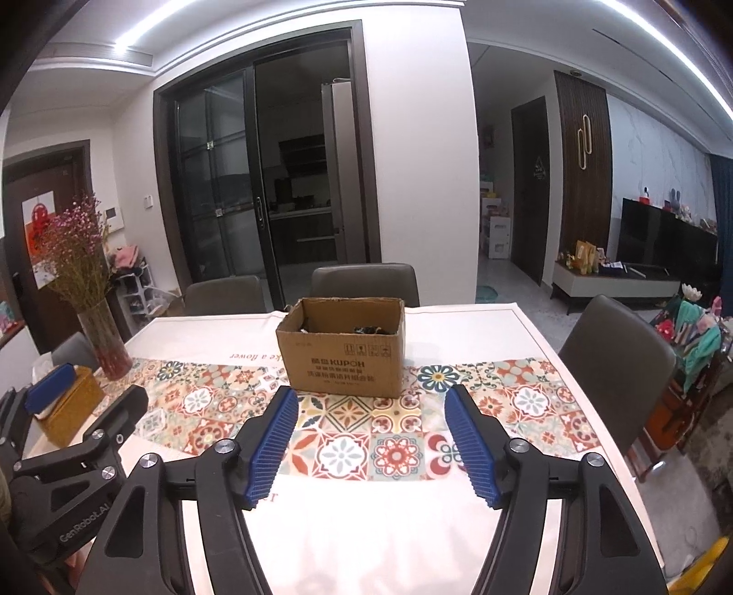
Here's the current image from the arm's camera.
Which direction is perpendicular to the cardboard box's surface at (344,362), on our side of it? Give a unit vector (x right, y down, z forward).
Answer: (-0.19, 0.43, -0.88)
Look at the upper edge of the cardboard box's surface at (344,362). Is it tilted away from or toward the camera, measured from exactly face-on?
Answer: Toward the camera
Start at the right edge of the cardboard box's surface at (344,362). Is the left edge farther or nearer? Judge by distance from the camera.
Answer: Farther
